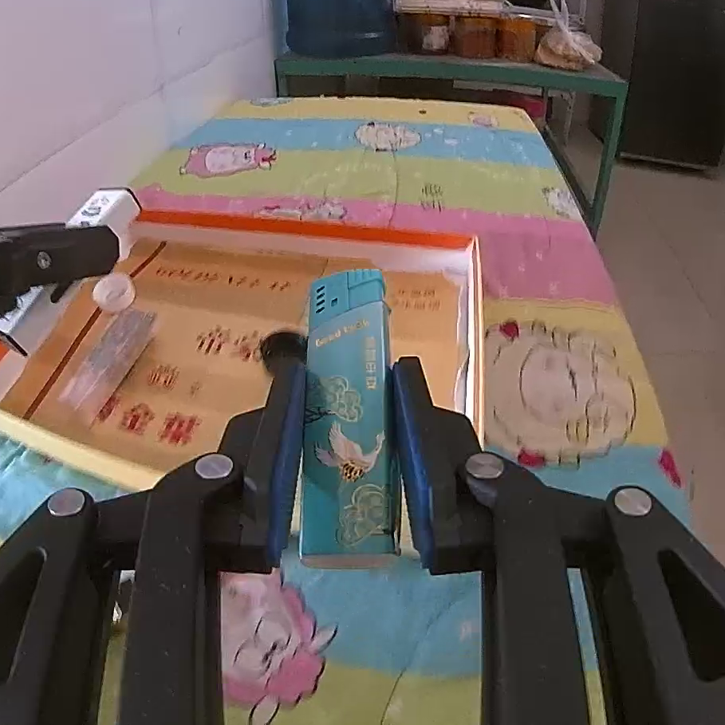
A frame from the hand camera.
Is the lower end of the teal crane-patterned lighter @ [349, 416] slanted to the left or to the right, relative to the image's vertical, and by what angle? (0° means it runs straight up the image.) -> 1° left
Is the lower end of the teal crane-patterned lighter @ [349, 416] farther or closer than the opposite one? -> Closer
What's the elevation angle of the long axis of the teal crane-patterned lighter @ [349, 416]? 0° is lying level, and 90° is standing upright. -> 14°
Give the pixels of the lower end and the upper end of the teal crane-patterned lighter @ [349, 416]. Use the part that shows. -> [347, 561] and [351, 269]
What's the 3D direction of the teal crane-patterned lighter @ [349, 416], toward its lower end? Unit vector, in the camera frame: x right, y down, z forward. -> (0.00, 0.87, -0.49)
